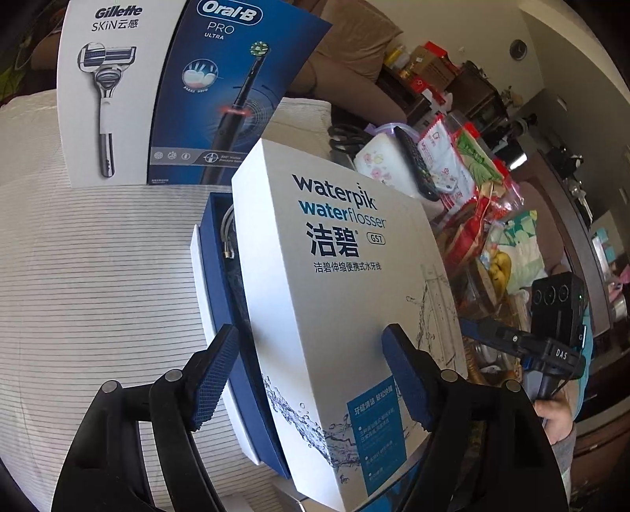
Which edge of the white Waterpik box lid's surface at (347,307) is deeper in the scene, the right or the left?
the right edge
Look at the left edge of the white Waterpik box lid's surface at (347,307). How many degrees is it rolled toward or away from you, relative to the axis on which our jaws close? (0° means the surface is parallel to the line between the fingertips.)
36 degrees toward me
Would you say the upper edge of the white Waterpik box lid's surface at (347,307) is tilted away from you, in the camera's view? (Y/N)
Y
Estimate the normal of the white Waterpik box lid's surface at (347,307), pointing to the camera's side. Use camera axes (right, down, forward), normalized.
[0.61, -0.36, -0.71]
